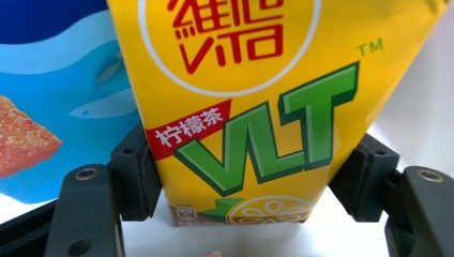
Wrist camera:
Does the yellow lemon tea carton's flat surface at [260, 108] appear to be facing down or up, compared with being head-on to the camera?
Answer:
Down
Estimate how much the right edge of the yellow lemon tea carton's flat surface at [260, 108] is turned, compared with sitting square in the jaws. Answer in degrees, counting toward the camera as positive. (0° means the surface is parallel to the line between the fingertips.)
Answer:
-1
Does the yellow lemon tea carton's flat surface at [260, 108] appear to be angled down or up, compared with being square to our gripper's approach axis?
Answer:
Down
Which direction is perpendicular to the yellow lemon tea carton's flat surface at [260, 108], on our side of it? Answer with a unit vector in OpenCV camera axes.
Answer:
[0.02, 0.65, -0.76]
